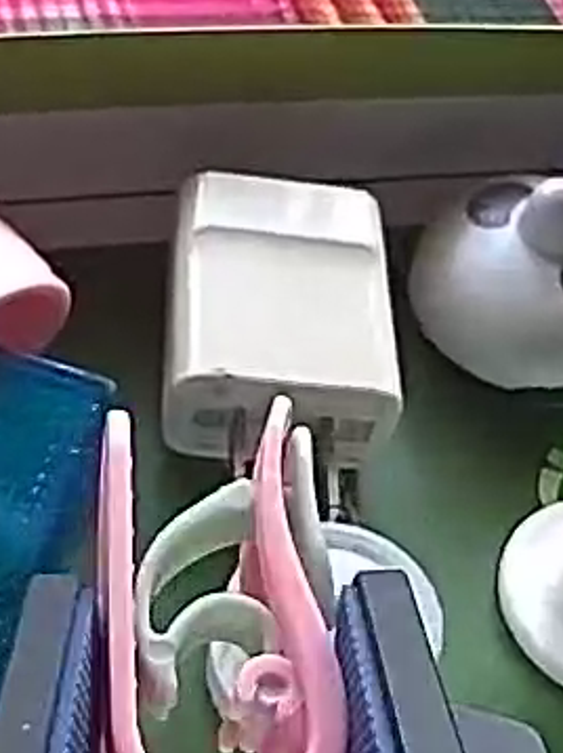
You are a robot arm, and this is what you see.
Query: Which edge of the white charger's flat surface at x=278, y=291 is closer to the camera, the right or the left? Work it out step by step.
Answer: Normal (right, down, forward): [0.23, -0.57, -0.79]
Result: Left
